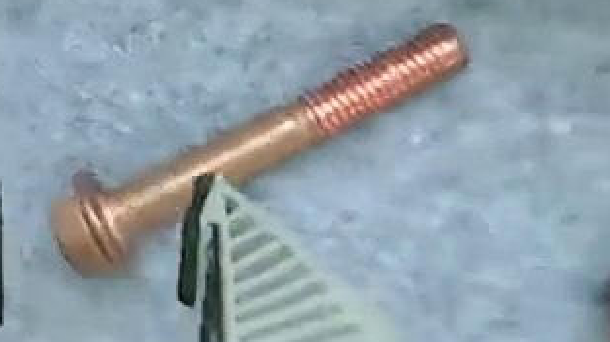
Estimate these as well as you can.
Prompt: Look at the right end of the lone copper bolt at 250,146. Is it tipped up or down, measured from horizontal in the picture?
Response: Up.

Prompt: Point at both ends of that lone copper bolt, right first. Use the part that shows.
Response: 462,40 and 57,243

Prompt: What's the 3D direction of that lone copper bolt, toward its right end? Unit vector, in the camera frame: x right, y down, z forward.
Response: [0.89, -0.46, 0.01]

